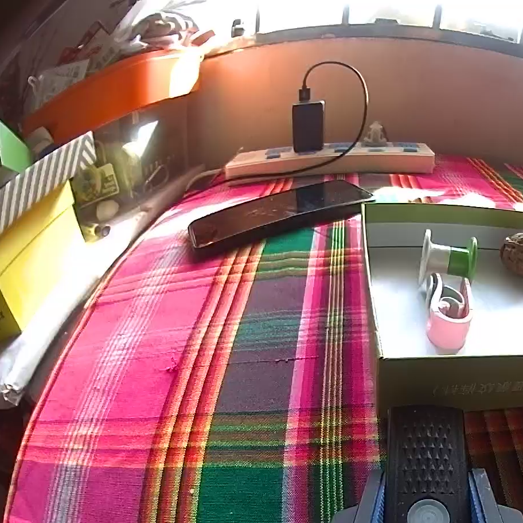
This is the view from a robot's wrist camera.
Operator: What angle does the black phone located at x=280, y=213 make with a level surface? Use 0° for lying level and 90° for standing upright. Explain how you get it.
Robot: Ends: left x=191, y=243; right x=372, y=192
Axis, right to left (right, down, forward): x=-0.94, y=0.29, z=-0.16
Up: x=-0.19, y=-0.86, z=-0.48
Result: 0°
